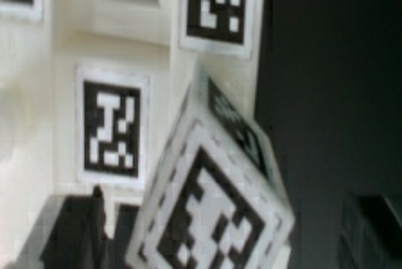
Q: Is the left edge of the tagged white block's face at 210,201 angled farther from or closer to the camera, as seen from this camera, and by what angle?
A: 2 degrees closer to the camera
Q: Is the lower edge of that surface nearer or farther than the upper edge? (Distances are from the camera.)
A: farther
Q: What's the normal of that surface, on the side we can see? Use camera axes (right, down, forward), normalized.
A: [-0.01, 0.36, -0.93]
